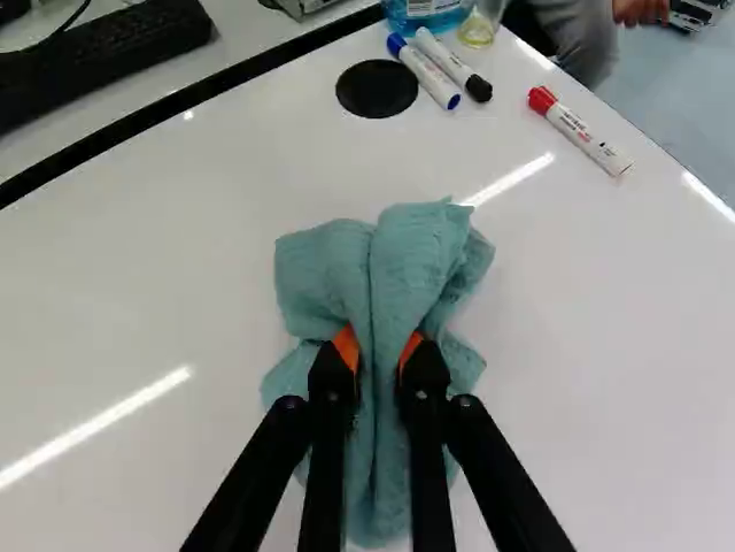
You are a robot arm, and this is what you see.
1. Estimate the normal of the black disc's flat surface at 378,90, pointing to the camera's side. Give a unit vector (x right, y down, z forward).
[-0.06, -0.33, -0.94]
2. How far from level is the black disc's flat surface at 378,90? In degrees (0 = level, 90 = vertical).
1 deg
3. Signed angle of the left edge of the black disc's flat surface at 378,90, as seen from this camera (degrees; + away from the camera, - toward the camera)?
2
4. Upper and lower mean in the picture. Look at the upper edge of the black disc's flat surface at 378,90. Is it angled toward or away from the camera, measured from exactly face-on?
away
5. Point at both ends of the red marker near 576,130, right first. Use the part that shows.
622,172 and 530,90
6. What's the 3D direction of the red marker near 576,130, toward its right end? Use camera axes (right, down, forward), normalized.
[0.52, 0.79, -0.32]
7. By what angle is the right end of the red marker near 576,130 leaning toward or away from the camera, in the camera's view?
toward by 15 deg
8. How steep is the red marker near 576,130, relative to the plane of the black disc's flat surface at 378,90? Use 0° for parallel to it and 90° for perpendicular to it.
0 deg
